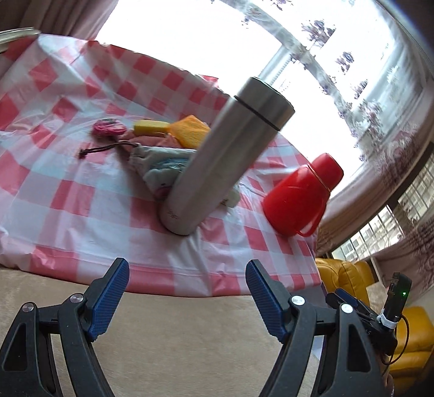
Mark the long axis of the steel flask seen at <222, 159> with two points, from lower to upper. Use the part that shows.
<170, 231> and <273, 88>

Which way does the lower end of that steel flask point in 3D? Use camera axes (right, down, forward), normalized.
(-0.55, 0.67, 0.51)

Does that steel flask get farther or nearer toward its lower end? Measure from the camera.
farther

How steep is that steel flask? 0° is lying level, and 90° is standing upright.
89°

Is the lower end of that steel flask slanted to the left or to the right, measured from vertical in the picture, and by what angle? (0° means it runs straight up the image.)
left by 36°

